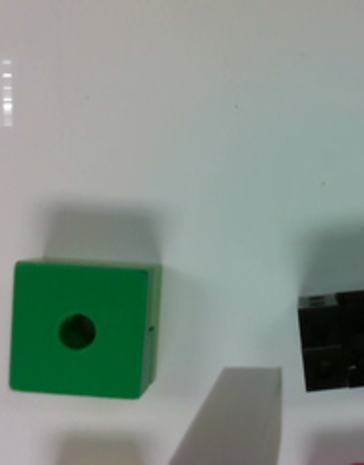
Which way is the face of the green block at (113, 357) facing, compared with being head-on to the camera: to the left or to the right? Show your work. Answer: Normal (right, down, forward): [-0.19, 0.04, -0.98]
Result: left
